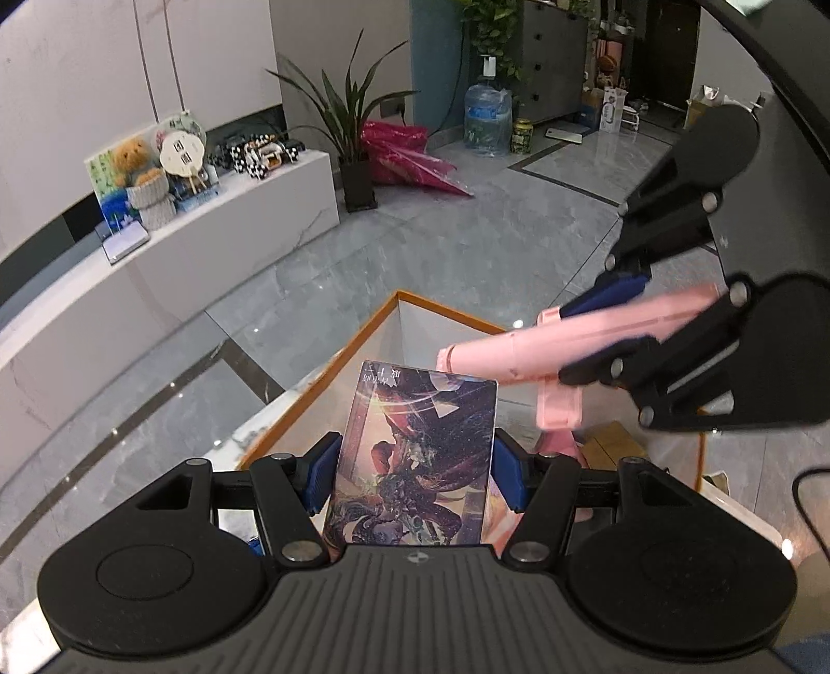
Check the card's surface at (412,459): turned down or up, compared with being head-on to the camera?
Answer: Up.
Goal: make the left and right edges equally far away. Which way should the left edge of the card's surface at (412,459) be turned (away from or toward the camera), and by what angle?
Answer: Turn it toward the camera by 2 degrees.
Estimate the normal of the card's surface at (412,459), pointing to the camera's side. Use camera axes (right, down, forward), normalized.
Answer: [-0.02, -0.59, -0.81]
